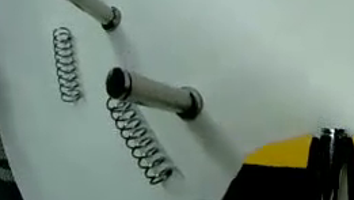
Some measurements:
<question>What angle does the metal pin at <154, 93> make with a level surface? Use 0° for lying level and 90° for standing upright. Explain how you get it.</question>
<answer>Ends: right <202, 106>; left <106, 77>
Axis, left to right (right, down, forward): (0.49, 0.11, 0.86)
Up: (-0.50, -0.11, -0.86)
Result: 89°</answer>
